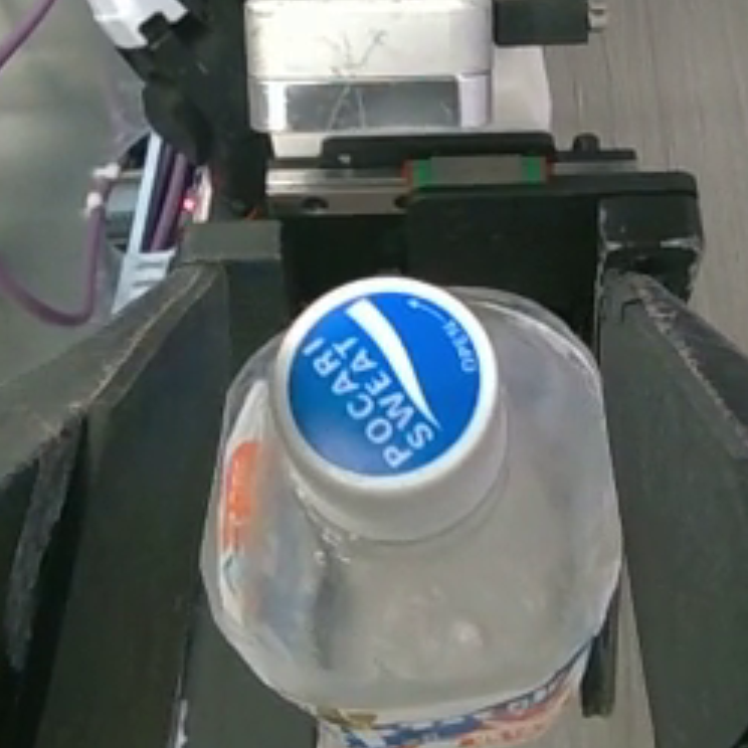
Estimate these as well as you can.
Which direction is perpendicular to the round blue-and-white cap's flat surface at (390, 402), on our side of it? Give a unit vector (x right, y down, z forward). (-0.10, -0.10, -0.99)
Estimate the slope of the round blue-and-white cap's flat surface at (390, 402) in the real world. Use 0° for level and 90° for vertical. 21°.
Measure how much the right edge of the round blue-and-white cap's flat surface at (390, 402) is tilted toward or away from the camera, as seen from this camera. Toward the camera by 5°.
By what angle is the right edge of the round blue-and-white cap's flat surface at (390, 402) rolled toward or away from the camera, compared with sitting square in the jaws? Toward the camera by 4°.
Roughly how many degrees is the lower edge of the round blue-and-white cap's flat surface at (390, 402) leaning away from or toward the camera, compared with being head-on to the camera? Toward the camera by 4°.
